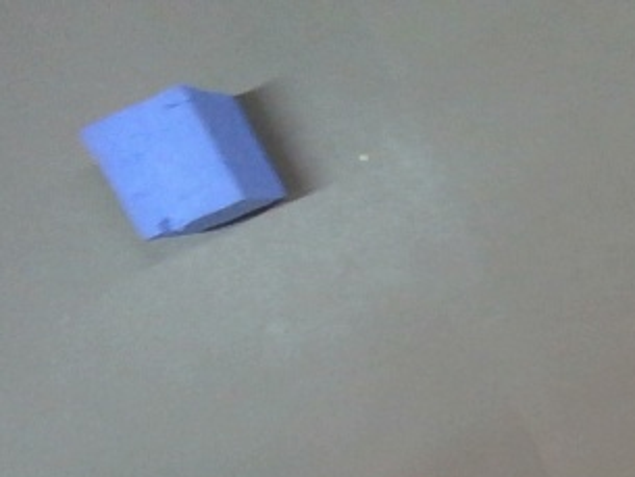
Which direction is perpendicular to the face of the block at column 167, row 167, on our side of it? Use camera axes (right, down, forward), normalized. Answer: x=-0.32, y=0.11, z=-0.94
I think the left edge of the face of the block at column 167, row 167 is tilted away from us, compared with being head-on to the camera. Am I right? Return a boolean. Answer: True
